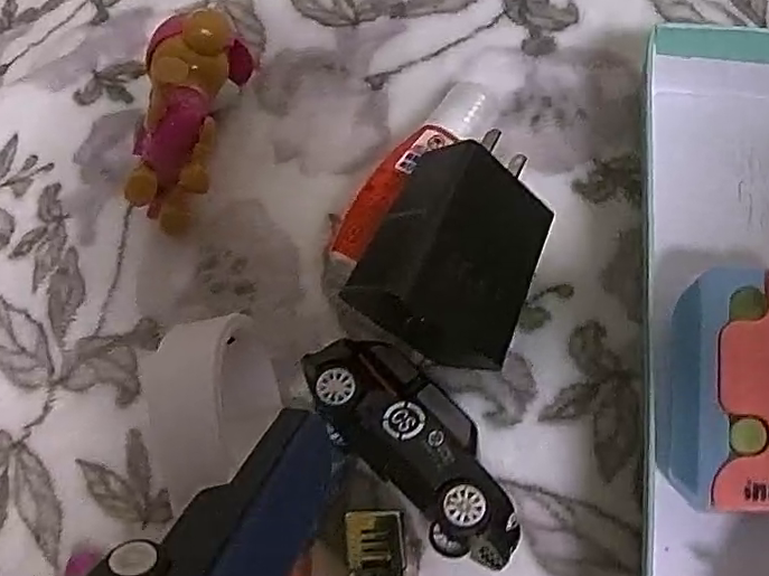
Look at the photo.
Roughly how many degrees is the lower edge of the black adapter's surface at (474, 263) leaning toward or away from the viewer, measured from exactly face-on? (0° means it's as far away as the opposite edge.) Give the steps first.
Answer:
Normal (right, down, forward): (0.55, -0.07, -0.83)
Result: 7° toward the viewer
